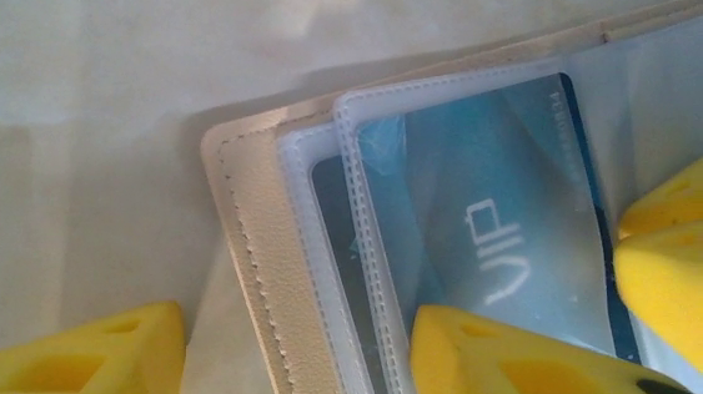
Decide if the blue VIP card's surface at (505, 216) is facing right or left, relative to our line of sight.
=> Right.
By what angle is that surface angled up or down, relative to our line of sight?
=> Down by 5 deg.
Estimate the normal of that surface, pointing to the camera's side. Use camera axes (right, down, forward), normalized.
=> x=0.38, y=0.04, z=-0.92
